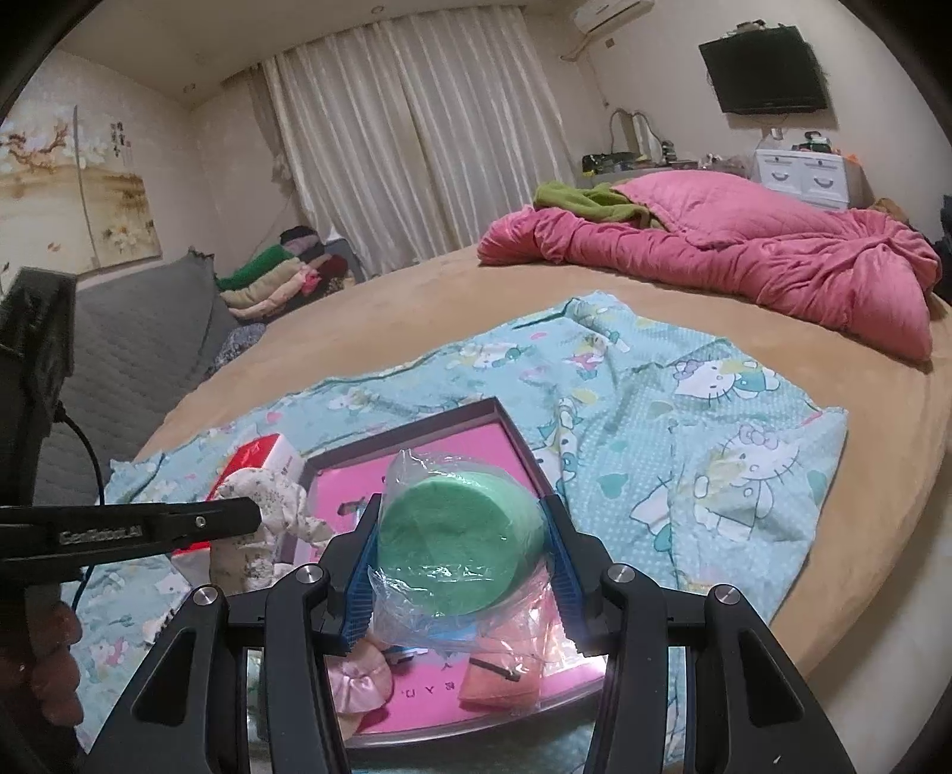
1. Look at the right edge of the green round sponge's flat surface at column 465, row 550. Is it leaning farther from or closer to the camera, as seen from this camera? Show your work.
Normal (right, down, forward): [-0.21, -0.38, -0.90]
Result: closer to the camera
